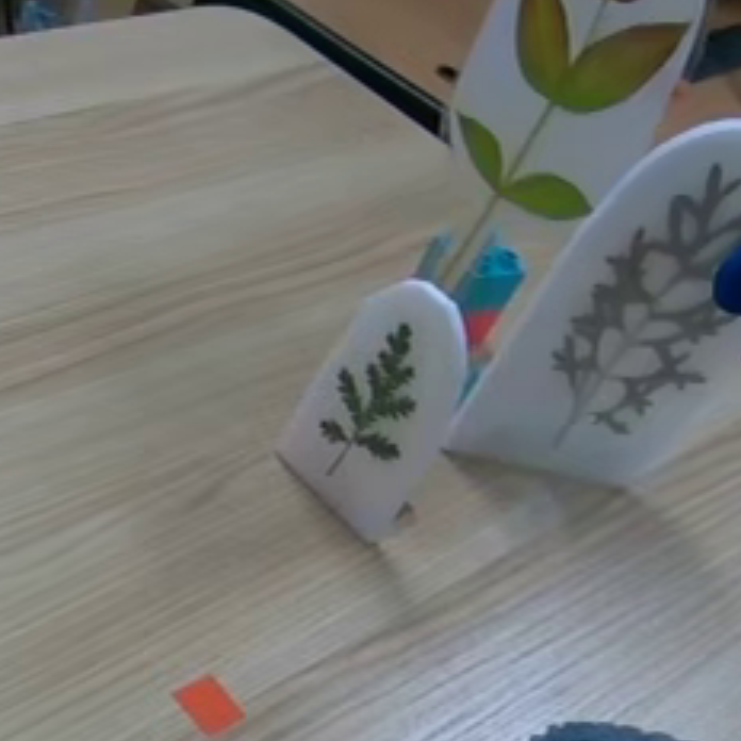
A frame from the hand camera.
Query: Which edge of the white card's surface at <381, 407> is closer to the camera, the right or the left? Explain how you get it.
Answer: Normal (right, down, forward): (-0.58, 0.25, -0.77)
Result: the right edge
